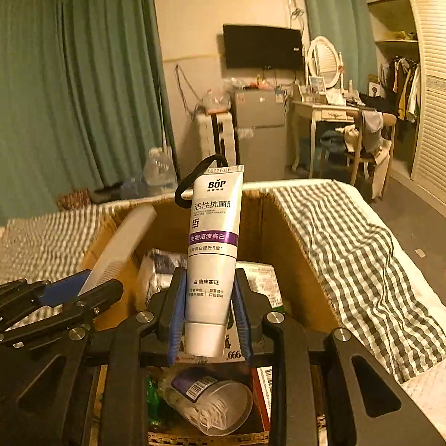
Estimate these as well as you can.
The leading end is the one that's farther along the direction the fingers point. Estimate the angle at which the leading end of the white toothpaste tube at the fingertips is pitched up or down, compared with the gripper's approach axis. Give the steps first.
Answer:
Ends: upper column 218, row 163; lower column 202, row 357
Axis, lower to upper (right, down, forward): (0.06, -0.93, 0.36)
Fingers: (-0.06, -0.29, 0.96)
Result: Up by 52°.
